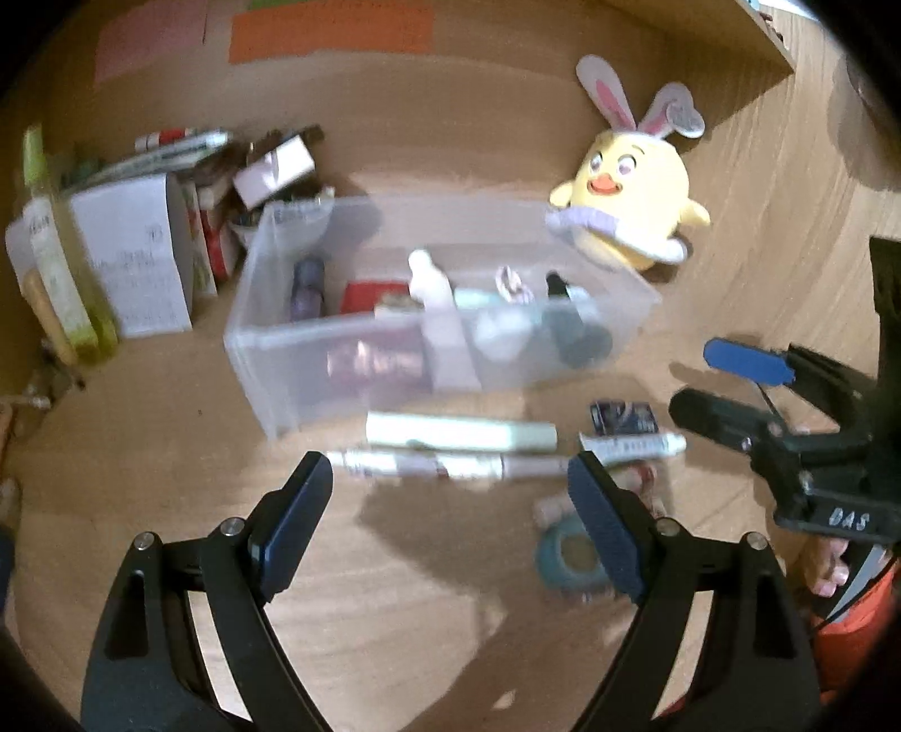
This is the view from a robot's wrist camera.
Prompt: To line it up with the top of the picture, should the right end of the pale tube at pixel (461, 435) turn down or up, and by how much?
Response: Turn it up by 4°

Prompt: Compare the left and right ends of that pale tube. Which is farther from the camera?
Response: Right

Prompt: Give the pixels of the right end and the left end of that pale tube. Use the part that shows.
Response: (557, 440) and (365, 427)

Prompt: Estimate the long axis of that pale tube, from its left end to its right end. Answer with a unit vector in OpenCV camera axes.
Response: [0.99, 0.09, 0.09]

